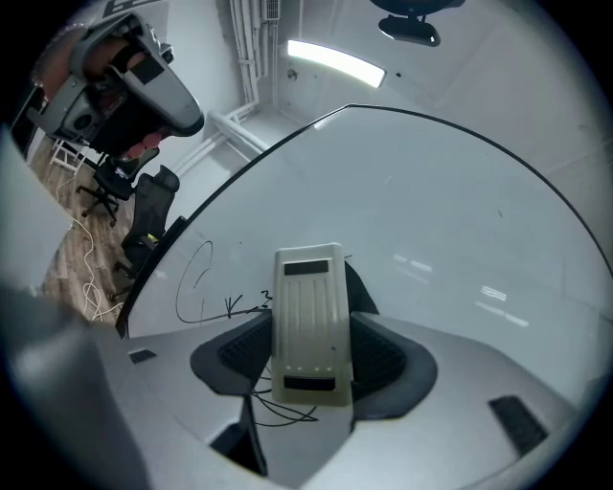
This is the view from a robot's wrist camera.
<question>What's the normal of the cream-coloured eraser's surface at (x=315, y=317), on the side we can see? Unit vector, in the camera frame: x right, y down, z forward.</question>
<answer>[-0.19, -0.46, -0.87]</answer>
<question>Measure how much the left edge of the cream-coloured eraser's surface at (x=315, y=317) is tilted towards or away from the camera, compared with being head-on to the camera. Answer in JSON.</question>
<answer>{"direction": "away", "degrees": 8}</answer>
